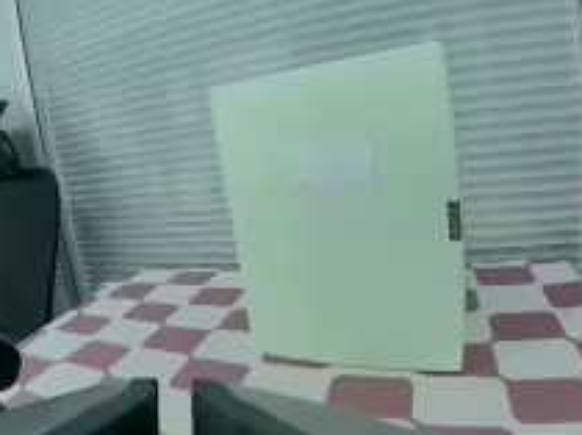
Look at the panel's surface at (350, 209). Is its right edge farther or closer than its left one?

closer

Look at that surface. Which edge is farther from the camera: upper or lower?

lower

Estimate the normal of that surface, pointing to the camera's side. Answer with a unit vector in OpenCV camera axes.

x=-0.33, y=0.27, z=-0.90

